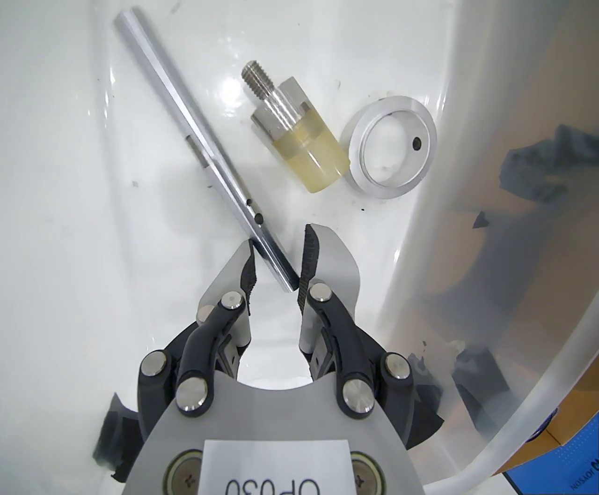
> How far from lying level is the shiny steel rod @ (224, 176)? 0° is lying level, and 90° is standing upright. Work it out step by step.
Ends: lower (293, 291); upper (123, 11)
Axis, upper to lower (right, down, forward): x=0.45, y=0.82, z=0.35
Up: x=0.19, y=0.40, z=-0.90
Result: 6°.
